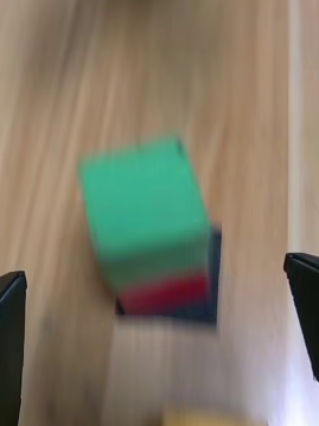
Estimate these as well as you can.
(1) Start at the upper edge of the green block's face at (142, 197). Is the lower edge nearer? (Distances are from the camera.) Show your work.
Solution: Normal (right, down, forward): (-0.05, -0.41, -0.91)
Result: yep
